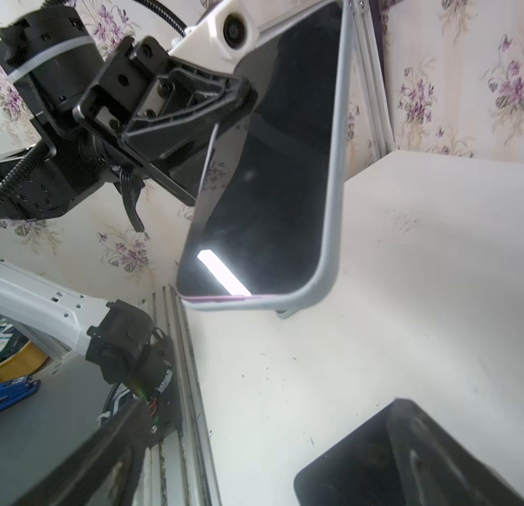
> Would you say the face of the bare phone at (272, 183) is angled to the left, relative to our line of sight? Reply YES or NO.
YES
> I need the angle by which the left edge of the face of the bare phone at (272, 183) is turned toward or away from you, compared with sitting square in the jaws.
Away from me by 36 degrees
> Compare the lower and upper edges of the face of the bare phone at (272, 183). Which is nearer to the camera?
The lower edge
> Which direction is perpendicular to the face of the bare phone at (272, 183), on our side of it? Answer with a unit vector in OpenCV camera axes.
[-0.59, -0.40, -0.70]
